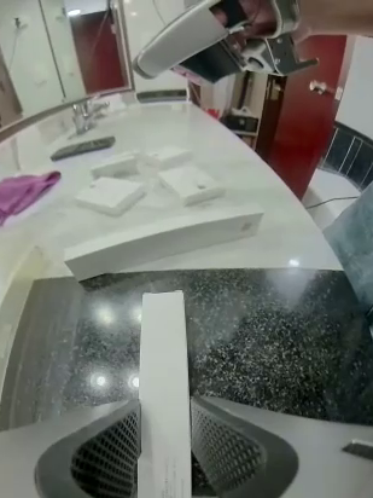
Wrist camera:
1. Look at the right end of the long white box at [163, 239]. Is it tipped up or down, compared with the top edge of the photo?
Up.
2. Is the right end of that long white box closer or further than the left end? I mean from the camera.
Further.
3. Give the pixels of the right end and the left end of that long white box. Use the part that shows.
[263, 218] and [67, 268]
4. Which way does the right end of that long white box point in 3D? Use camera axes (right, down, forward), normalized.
[0.93, -0.24, 0.28]
